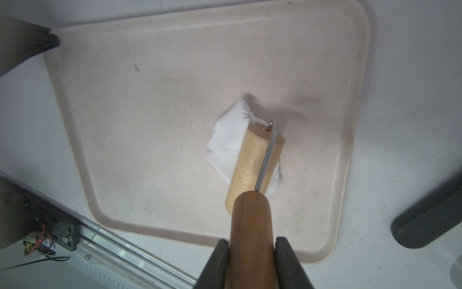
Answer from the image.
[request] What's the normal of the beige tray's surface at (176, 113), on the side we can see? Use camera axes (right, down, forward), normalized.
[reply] [-0.24, 0.25, -0.94]
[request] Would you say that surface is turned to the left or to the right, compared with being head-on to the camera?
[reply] left
